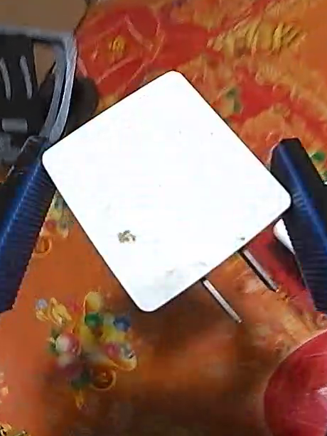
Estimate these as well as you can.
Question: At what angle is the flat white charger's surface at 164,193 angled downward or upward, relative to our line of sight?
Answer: Upward by 17 deg.

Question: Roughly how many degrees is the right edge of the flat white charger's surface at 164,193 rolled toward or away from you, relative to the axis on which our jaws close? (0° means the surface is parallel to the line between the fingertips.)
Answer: 0 deg.

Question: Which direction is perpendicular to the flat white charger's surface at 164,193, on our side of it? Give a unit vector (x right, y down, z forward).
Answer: [0.01, -0.24, -0.97]

